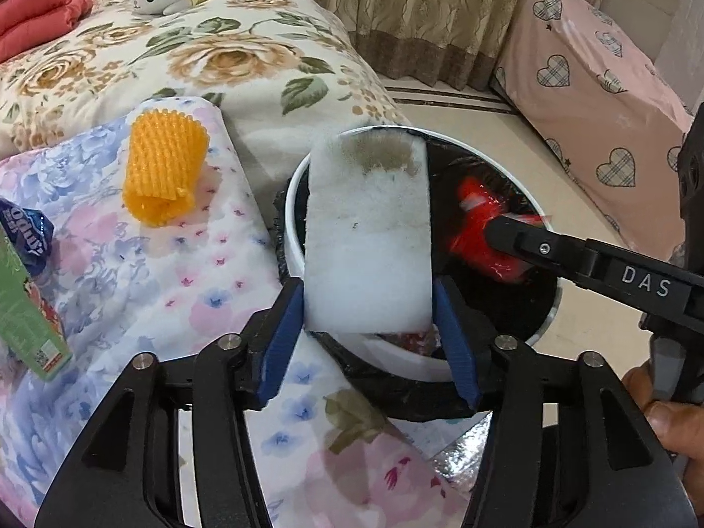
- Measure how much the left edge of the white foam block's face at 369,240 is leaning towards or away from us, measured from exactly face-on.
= away by 4 degrees
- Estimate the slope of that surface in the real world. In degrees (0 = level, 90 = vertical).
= 36 degrees
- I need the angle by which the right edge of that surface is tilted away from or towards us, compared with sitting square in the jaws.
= towards by 6 degrees
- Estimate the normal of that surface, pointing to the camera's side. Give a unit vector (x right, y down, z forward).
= [-0.13, 0.03, -0.99]
